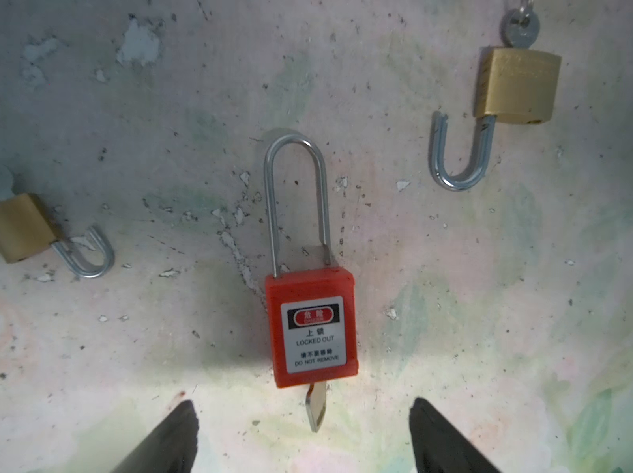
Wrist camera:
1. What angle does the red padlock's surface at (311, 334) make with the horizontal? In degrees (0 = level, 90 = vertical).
2 degrees
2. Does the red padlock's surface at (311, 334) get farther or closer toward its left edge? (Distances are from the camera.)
Closer
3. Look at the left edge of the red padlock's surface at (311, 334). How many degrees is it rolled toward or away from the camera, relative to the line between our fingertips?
Toward the camera by 7 degrees
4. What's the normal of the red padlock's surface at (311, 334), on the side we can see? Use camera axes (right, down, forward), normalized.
[0.18, 0.04, -0.98]
